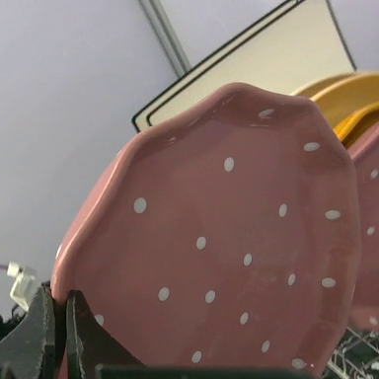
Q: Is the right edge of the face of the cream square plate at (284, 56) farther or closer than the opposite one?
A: Farther
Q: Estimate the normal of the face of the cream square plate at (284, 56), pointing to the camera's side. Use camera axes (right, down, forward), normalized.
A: x=0.30, y=0.17, z=-0.94
